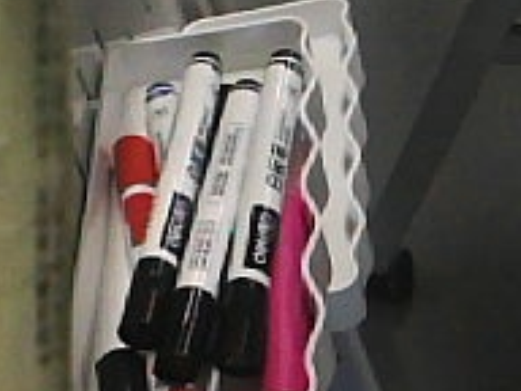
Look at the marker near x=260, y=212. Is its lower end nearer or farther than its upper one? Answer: nearer
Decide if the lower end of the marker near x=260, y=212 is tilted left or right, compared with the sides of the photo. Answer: left
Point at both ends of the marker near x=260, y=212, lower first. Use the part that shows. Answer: x=231, y=374 and x=291, y=50
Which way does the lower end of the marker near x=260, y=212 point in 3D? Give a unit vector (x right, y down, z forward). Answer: (-0.14, 0.76, -0.64)
